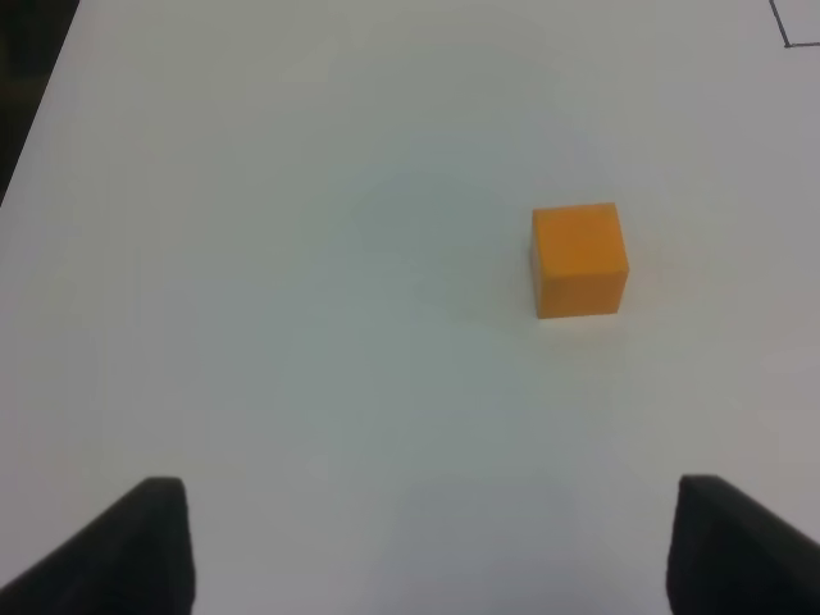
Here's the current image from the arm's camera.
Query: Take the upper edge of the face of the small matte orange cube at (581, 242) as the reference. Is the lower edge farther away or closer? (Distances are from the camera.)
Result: Closer.
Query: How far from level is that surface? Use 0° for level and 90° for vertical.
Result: 0°.
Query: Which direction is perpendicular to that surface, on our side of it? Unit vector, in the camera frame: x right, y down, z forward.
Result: x=-0.09, y=-0.50, z=-0.86
